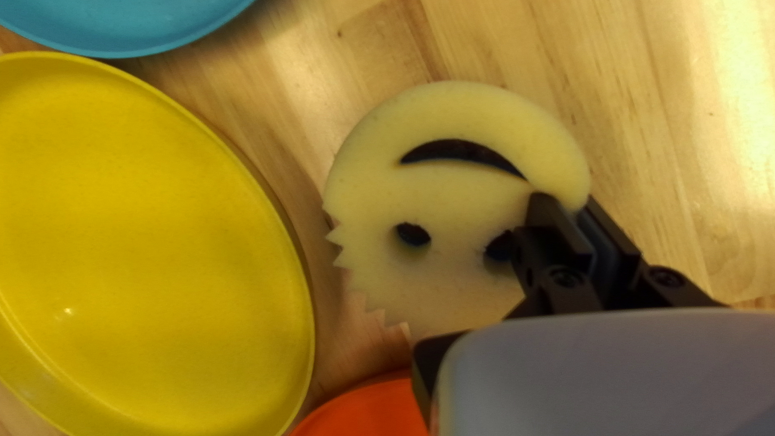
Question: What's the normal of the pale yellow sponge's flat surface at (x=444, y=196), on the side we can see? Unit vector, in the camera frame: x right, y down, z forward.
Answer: x=-0.13, y=0.45, z=-0.89

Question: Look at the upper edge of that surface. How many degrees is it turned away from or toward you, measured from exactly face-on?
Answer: toward by 24 degrees

